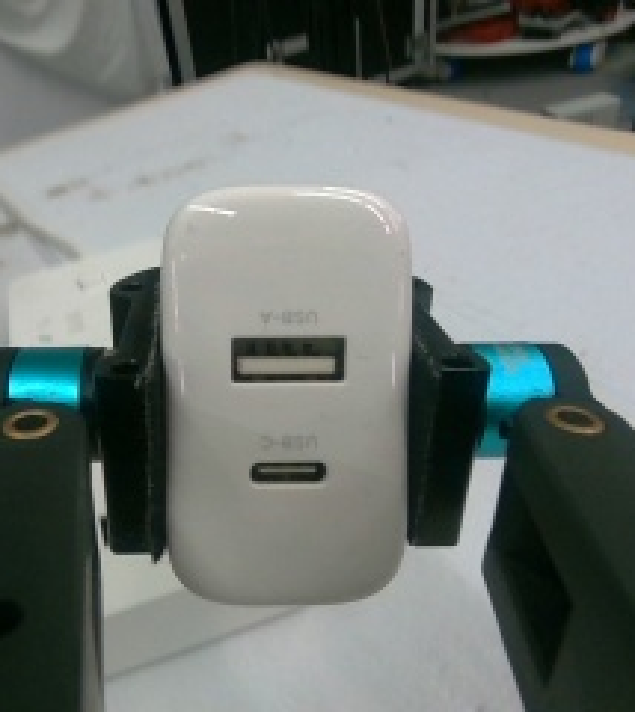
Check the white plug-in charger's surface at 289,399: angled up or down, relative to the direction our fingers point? up
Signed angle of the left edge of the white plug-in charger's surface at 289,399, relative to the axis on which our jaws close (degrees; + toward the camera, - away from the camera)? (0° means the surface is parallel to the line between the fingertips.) -3
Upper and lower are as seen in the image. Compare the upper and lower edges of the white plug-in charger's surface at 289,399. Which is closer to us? upper
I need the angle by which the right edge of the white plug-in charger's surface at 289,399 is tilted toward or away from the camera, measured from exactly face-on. away by 4°
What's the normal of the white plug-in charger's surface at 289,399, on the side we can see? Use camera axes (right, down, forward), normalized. x=0.12, y=0.10, z=-0.99
